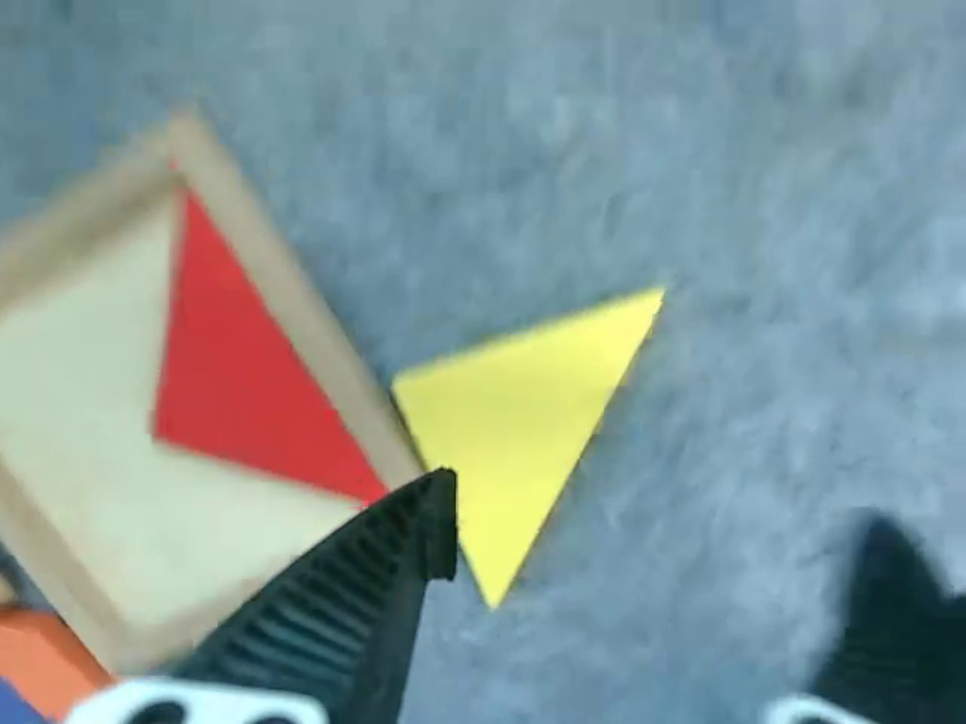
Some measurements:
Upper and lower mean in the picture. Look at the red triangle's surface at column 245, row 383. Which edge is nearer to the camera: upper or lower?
The upper edge
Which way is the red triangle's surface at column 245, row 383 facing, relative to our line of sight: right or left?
Left
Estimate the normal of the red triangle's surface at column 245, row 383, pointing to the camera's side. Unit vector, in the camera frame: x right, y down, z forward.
(-0.16, 0.25, -0.95)
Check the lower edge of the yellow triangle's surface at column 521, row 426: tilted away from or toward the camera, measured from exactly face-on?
Away from the camera
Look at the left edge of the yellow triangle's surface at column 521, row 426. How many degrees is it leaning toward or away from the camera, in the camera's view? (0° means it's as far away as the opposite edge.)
Away from the camera by 9 deg
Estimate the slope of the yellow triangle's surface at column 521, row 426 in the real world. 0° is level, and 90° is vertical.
1 deg
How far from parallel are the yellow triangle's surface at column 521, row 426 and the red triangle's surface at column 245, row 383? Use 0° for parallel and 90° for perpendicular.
3 deg
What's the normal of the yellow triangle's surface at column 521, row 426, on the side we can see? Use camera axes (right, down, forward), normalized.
(-0.20, 0.27, -0.94)
